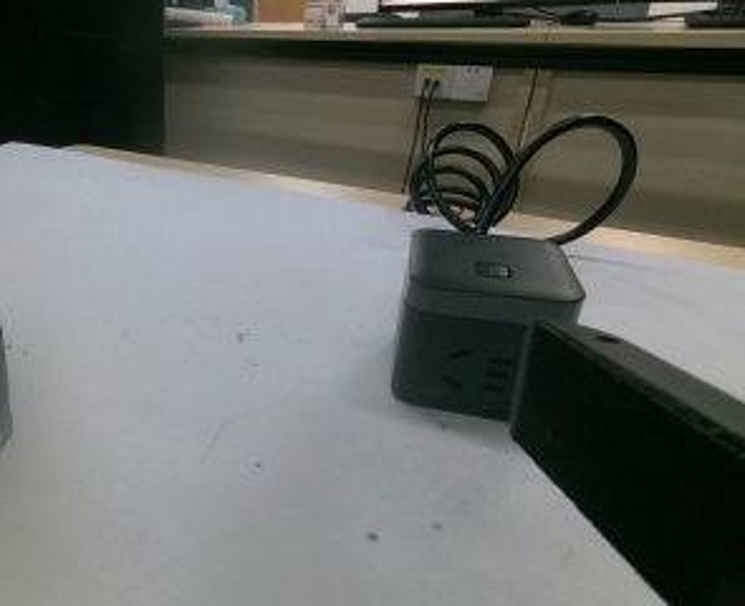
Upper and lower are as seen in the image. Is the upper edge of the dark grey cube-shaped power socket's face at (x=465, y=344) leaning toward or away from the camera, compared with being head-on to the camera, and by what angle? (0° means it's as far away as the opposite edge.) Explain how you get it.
Normal (right, down, forward): x=-0.09, y=0.47, z=-0.88
Result: Toward by 32°

